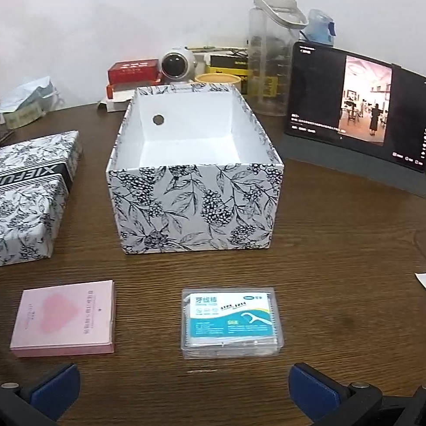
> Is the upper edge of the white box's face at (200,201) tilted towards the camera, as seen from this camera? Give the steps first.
Normal (right, down, forward): [0.09, 0.60, -0.79]
Result: Yep.
